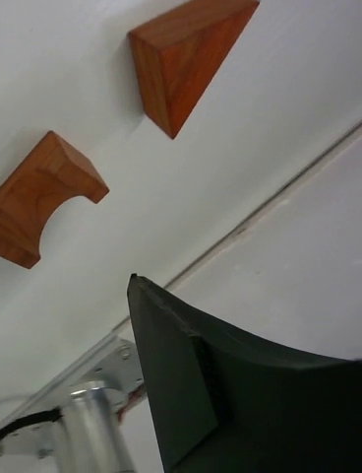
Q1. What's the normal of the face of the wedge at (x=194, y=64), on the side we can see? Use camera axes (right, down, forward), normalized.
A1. x=0.46, y=0.63, z=-0.62

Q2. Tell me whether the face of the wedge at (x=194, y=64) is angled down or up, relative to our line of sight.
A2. down

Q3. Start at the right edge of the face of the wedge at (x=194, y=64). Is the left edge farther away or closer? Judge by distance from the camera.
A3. closer

